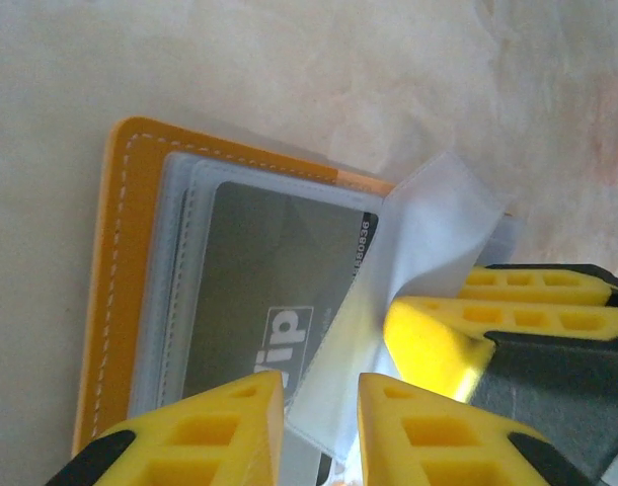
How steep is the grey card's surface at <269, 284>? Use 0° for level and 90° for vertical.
2°

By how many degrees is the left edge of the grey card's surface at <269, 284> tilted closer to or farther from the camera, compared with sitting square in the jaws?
39° closer

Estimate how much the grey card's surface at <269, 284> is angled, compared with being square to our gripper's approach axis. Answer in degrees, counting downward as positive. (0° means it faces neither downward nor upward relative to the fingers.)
-12

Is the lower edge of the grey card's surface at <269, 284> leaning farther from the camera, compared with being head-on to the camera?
Yes

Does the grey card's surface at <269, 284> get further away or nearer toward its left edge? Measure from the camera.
Nearer

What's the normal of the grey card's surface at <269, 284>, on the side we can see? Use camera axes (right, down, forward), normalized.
(0.61, 0.18, -0.77)

